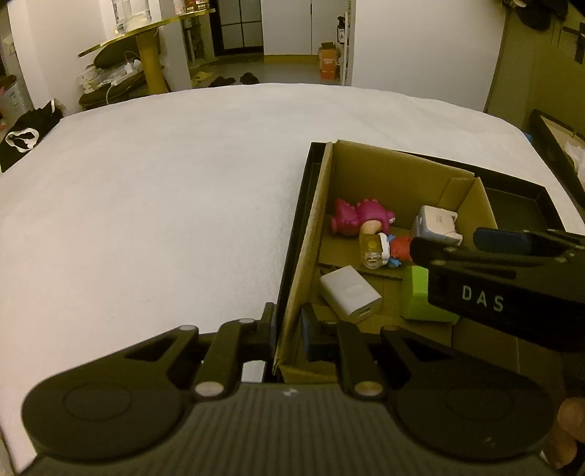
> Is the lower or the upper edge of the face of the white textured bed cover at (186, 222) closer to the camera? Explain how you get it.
Normal (right, down, forward): [-0.02, -0.64, -0.77]
Result: Lower
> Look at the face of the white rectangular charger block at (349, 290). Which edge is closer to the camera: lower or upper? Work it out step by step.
Normal (right, down, forward): [0.00, -0.75, -0.66]
Result: Lower
